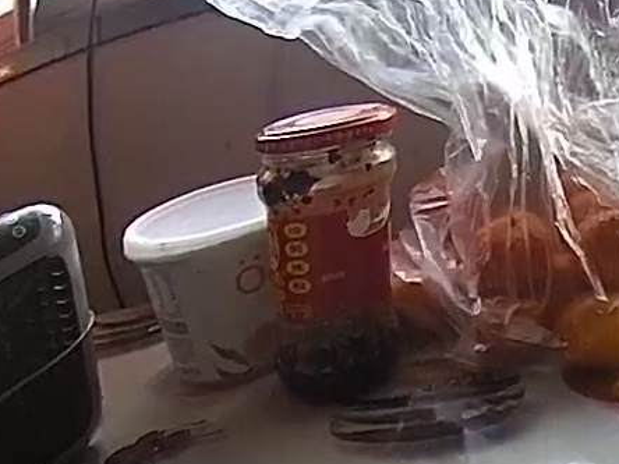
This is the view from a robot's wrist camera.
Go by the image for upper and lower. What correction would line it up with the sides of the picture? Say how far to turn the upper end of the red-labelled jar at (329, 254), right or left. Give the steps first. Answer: Ends: upper (329, 107); lower (341, 401)
Result: Turn it 2 degrees right.
